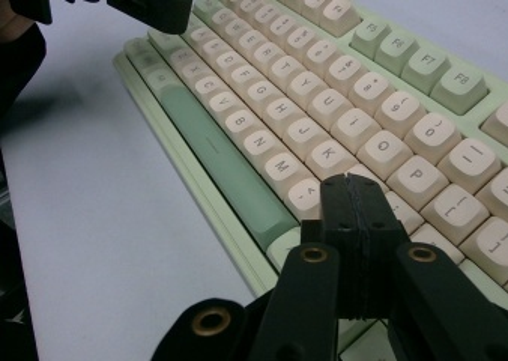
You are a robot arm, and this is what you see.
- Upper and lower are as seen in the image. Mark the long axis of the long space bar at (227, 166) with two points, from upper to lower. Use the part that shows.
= (168, 87) and (281, 237)
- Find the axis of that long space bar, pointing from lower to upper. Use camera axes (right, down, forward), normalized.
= x=-0.49, y=-0.63, z=0.61
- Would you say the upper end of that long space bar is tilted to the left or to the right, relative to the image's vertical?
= To the left
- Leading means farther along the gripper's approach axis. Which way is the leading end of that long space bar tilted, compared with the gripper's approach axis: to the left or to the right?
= To the left
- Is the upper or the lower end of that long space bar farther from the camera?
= The upper end
